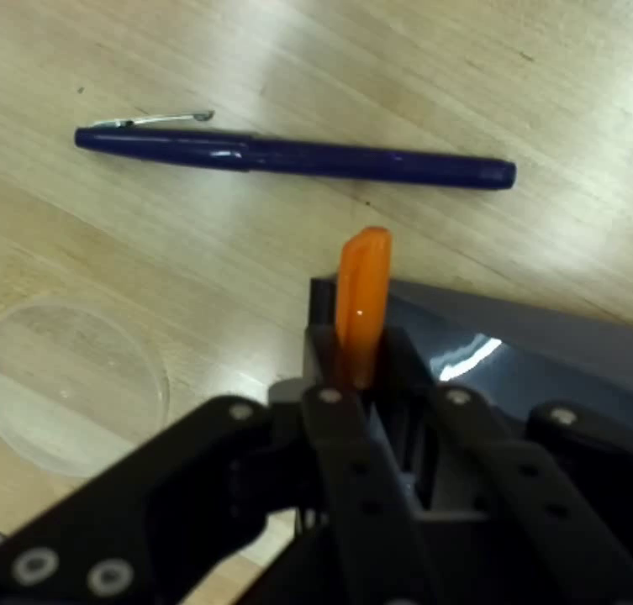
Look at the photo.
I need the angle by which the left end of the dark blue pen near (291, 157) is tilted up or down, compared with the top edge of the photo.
5° up
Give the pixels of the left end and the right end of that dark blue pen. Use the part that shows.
(75, 136) and (514, 178)
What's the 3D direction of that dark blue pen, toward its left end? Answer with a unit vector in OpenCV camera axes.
(-0.99, -0.12, -0.01)
